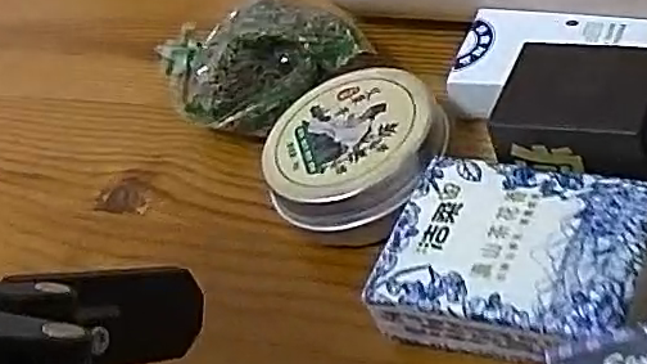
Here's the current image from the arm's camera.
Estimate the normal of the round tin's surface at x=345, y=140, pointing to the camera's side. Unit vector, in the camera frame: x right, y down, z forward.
[-0.38, -0.68, -0.63]
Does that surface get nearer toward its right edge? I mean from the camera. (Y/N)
Y
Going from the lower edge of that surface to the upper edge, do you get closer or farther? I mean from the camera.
Farther
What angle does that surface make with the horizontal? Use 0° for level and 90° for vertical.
1 degree
